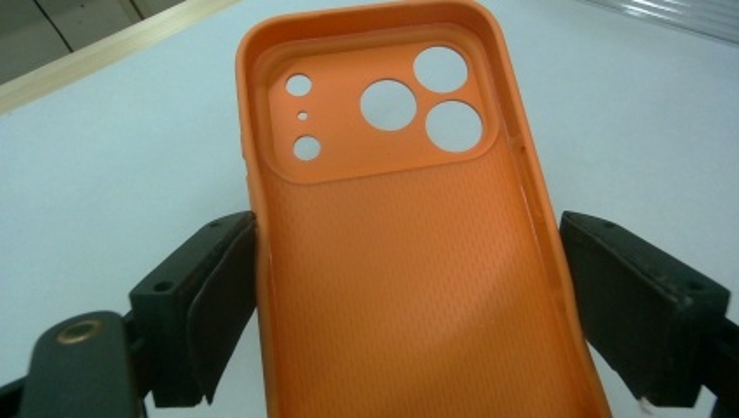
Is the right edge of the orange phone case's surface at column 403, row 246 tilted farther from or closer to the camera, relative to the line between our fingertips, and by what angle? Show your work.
Normal (right, down, forward): [-0.01, -0.25, -0.97]
Line between the fingertips: [1.00, 0.00, 0.00]
Result: 0 deg
